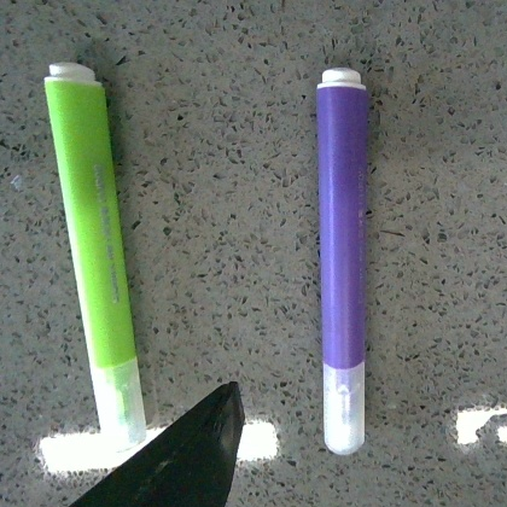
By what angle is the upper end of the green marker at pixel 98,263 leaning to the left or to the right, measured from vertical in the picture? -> 8 deg left.
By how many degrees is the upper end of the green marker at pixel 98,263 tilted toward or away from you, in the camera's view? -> 11 deg toward.
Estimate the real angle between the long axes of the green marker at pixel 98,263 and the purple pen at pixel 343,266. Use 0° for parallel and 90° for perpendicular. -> 1 deg.
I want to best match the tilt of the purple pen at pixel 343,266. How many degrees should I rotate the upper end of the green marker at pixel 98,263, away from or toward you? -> Turn it 1 deg toward me.
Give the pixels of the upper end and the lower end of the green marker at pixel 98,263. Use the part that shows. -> 69,62 and 125,447
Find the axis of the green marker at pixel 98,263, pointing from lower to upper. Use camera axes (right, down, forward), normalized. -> x=-0.05, y=-0.98, z=-0.17
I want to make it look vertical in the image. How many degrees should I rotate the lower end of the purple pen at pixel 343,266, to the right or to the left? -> 0 deg.
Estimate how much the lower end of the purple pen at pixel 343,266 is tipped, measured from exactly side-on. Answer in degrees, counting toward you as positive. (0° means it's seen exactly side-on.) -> -14
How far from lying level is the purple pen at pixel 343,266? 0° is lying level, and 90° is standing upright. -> 1 deg.
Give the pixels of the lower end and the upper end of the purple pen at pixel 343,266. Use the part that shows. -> 345,454 and 342,69
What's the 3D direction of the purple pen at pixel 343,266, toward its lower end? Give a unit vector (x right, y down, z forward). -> x=0.05, y=0.98, z=0.18
